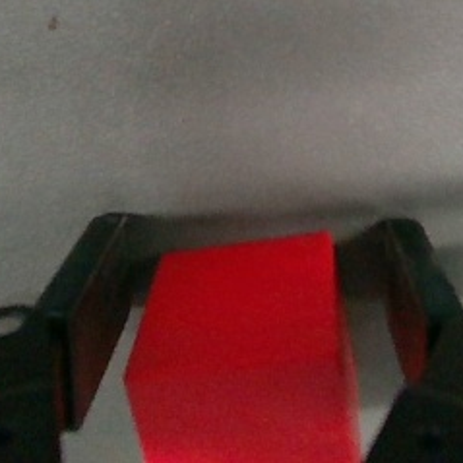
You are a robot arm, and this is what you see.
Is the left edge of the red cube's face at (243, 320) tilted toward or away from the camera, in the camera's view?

away

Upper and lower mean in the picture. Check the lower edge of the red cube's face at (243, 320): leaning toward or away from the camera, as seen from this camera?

toward

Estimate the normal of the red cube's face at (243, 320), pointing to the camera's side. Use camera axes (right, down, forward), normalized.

x=-0.17, y=-0.84, z=-0.51

